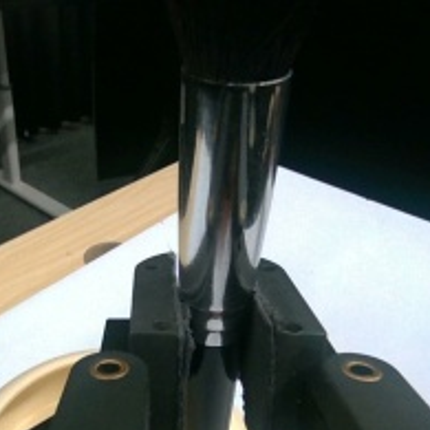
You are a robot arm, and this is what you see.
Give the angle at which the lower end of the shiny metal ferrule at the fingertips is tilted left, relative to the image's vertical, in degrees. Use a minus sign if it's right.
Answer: 8
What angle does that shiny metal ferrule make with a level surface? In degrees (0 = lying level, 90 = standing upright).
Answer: 89 deg
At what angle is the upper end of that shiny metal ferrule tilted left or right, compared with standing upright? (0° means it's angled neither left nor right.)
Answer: 1 deg left
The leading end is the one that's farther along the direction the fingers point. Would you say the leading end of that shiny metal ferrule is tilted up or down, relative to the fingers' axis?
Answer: Down
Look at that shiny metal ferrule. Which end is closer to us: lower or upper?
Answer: The upper end
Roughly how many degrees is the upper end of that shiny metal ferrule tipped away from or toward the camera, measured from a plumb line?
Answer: 0 deg
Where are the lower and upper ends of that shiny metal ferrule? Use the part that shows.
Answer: (209, 345) and (245, 73)
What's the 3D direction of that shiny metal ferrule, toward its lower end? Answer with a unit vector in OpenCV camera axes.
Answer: x=-0.10, y=0.87, z=0.49
